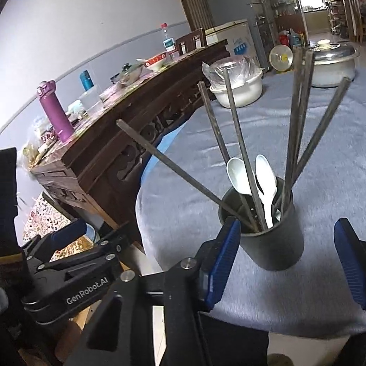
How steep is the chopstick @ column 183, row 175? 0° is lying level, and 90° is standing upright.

68 degrees

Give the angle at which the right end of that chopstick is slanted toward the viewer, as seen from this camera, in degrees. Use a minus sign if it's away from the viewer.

-19

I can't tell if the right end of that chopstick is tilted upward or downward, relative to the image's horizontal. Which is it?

Down

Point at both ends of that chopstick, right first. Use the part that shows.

column 254, row 225 and column 118, row 118

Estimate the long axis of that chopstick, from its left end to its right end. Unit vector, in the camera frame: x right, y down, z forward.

(0.77, 0.56, 0.30)

